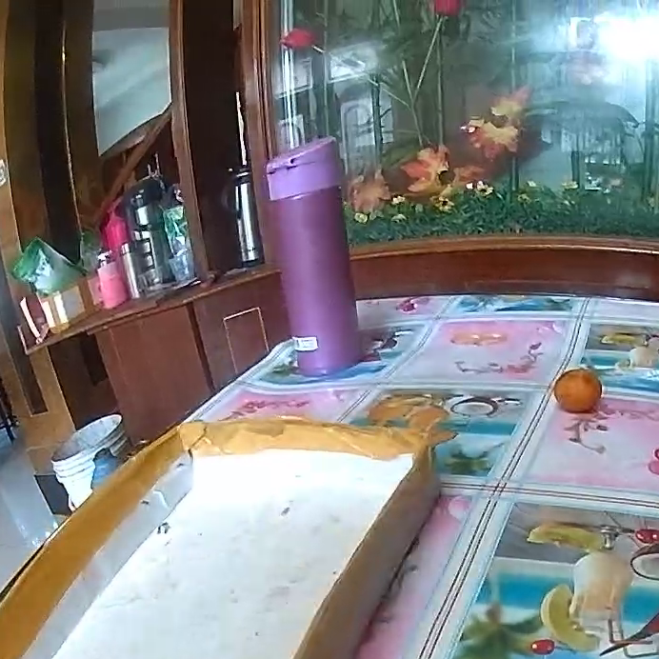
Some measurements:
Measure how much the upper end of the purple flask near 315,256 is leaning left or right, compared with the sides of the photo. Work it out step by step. Ends: upper 303,142; lower 333,372
Result: left by 7 degrees
